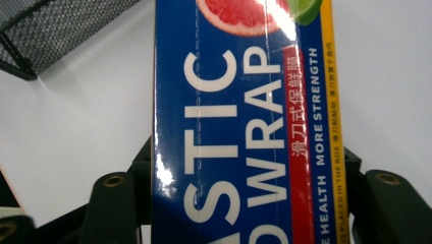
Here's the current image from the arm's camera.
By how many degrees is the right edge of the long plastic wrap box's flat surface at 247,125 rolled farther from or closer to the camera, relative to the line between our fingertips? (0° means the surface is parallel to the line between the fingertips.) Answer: Closer by 2 deg.
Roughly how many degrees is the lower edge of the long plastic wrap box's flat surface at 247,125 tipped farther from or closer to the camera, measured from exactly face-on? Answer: Closer by 6 deg.
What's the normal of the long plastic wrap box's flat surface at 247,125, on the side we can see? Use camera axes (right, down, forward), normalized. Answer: x=-0.02, y=-0.12, z=-0.99
